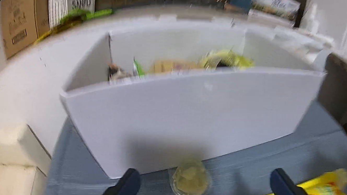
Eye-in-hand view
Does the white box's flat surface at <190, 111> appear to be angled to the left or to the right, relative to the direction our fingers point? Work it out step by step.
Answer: Normal (right, down, forward): (0.20, 0.56, -0.80)
Fingers: (0.19, -0.11, 0.98)
Result: right
